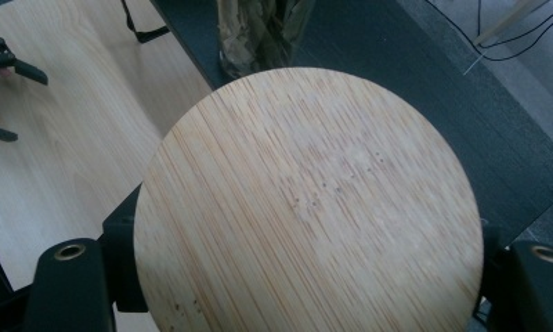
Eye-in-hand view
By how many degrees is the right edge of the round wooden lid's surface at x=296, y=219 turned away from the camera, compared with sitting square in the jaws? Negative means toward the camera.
-1
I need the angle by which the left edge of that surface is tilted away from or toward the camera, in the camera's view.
Toward the camera by 6 degrees
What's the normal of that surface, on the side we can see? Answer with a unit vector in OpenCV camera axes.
(0.04, -0.19, -0.98)
